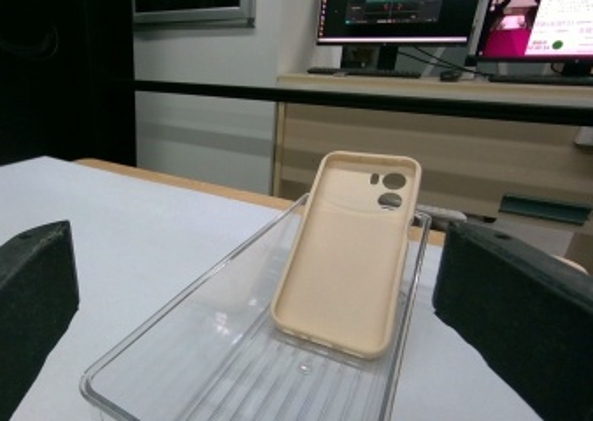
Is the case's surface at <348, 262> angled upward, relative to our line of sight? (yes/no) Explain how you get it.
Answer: Normal (right, down, forward): (-0.06, -0.61, -0.79)
Result: yes
